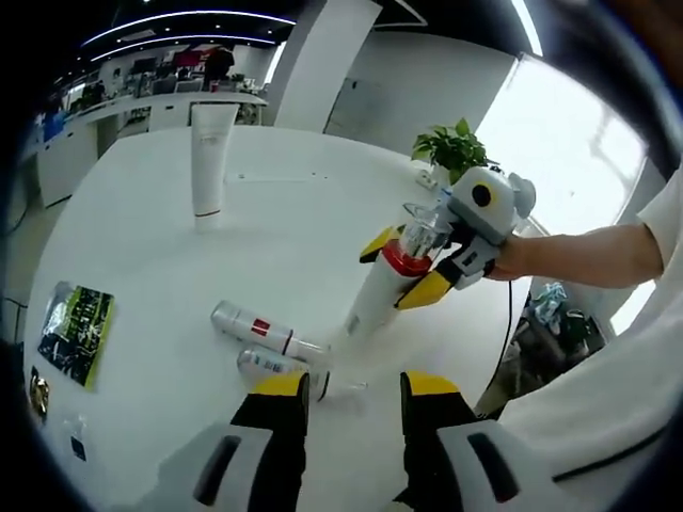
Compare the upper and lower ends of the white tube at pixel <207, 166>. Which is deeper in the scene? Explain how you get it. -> Ends: lower <206, 230>; upper <216, 104>
Axis, upper to lower (right, down, forward): x=-0.32, y=0.74, z=0.59
Result: The lower end
